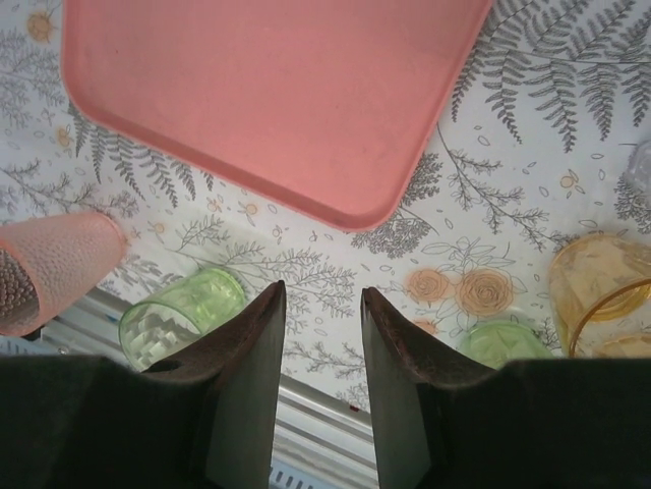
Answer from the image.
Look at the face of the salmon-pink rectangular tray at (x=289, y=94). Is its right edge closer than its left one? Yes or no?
Yes

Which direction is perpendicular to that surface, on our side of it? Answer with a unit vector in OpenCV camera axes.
x=-0.24, y=0.35, z=-0.90

